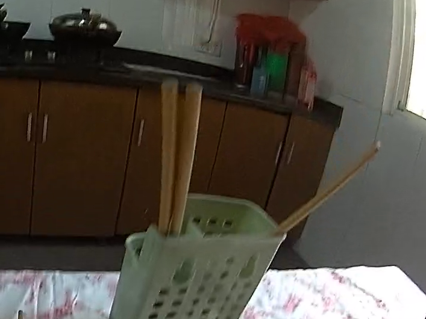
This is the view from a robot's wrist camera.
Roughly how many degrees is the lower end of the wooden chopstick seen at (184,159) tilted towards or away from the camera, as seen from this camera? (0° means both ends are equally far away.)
away by 44°
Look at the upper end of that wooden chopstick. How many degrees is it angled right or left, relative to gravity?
left by 5°
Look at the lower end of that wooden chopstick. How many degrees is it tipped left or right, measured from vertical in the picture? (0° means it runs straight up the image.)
left by 7°
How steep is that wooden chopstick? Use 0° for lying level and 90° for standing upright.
64°
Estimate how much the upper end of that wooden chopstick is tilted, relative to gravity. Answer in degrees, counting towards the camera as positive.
26
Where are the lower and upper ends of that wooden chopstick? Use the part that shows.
(173,235) and (190,83)
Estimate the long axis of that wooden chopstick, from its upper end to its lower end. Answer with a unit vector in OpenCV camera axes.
(-0.16, 0.74, 0.65)
